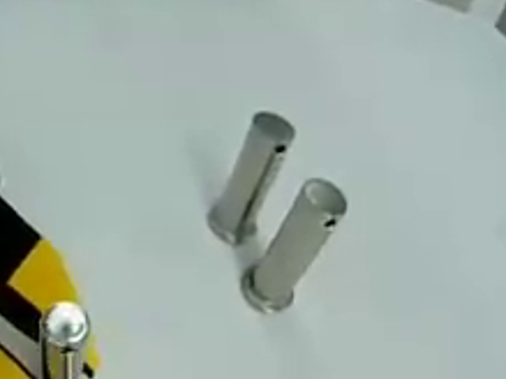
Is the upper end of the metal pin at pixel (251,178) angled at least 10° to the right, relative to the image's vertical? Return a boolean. true
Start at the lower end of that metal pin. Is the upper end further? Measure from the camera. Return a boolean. false
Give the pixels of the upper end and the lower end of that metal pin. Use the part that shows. (278,115) and (222,240)
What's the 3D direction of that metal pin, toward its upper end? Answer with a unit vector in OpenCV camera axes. (0.34, -0.70, -0.62)
